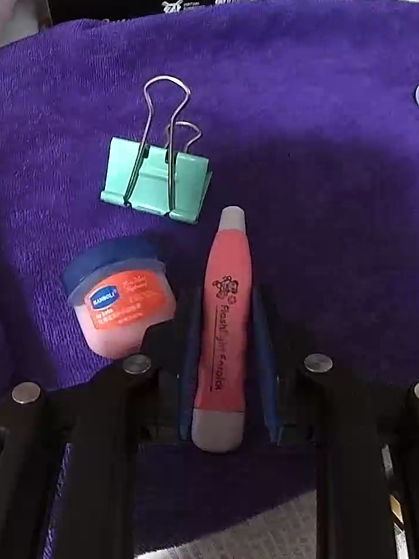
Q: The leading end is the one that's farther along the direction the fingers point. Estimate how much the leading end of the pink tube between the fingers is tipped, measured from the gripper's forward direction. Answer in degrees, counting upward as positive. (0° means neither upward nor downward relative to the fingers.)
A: 43
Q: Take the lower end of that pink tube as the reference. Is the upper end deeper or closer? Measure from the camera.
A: Deeper.
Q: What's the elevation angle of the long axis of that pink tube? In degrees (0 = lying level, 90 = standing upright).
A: 1°.
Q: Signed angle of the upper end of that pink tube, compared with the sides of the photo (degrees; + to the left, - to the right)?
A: -4
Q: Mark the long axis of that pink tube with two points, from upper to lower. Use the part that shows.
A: (233, 206) and (215, 452)
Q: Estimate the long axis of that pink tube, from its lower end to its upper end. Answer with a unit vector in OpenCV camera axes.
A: [0.09, -0.94, 0.32]
